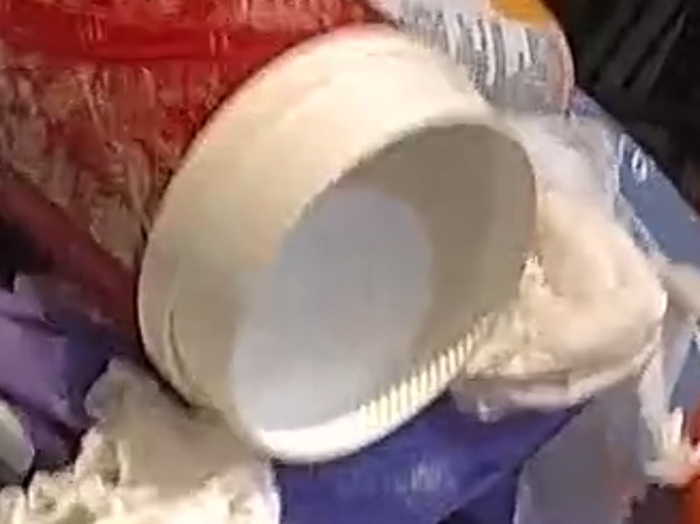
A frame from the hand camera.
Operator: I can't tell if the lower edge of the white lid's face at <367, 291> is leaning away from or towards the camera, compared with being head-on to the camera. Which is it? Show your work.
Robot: Normal (right, down, forward): (0.63, 0.40, -0.66)
Result: away
